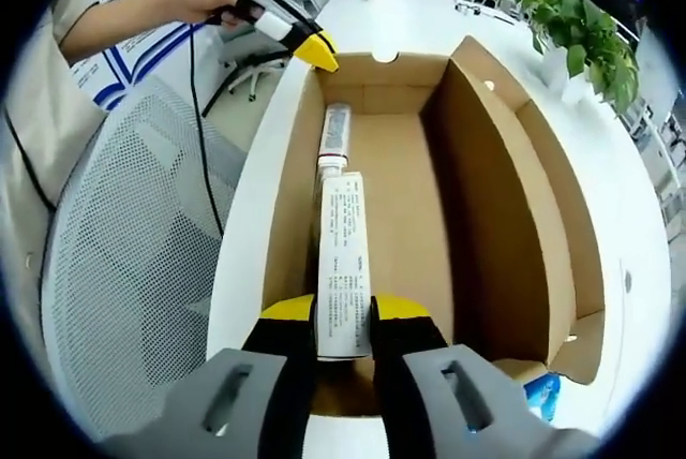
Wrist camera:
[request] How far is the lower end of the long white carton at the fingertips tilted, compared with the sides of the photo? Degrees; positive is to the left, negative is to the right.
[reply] 0
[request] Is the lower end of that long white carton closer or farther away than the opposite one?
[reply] closer
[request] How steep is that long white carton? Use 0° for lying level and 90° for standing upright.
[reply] 5 deg
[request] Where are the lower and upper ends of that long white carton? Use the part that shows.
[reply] column 344, row 360 and column 342, row 173
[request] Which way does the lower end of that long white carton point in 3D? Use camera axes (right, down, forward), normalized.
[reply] (0.00, 0.89, -0.46)
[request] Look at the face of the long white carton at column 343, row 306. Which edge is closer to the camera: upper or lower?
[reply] lower
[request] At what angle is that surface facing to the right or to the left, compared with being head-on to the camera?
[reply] 2 deg left
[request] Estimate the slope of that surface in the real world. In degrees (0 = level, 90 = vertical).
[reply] 8 deg
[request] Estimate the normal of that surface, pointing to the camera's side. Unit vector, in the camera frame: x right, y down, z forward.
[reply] (-0.04, -0.49, -0.87)
